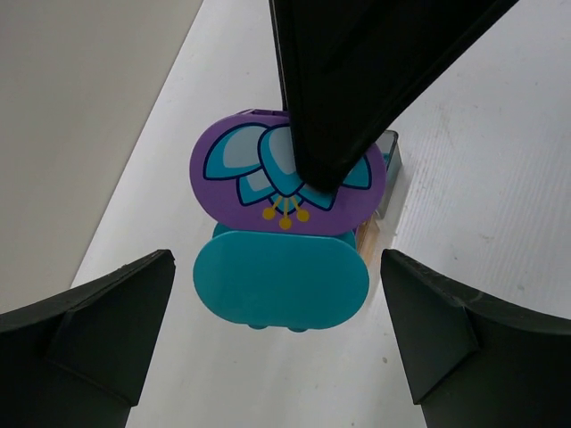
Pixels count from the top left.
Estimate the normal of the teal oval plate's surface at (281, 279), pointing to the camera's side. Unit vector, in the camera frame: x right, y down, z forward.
x=-0.06, y=0.33, z=-0.94
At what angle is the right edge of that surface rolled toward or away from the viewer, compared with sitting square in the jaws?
toward the viewer by 3 deg
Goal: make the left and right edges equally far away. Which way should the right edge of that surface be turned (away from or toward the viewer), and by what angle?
turn it away from the viewer by 5 deg
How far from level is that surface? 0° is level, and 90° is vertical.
41 deg
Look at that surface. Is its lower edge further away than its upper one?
yes
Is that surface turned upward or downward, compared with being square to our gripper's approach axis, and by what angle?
upward by 31 deg
